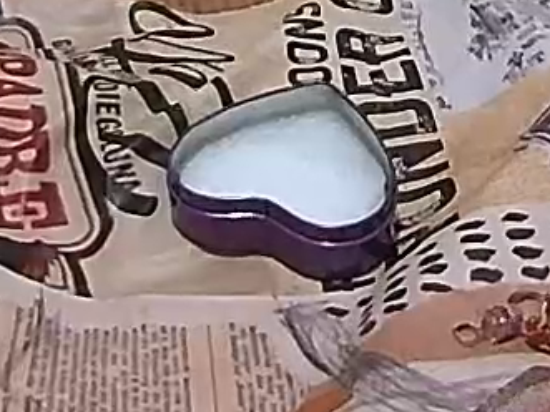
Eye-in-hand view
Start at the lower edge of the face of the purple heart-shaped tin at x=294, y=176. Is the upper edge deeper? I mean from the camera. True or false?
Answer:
True.
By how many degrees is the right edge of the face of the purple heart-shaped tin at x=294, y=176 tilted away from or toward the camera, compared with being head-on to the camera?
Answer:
Toward the camera by 7 degrees.
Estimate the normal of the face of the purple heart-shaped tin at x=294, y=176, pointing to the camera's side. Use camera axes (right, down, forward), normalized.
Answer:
x=-0.09, y=-0.70, z=-0.71
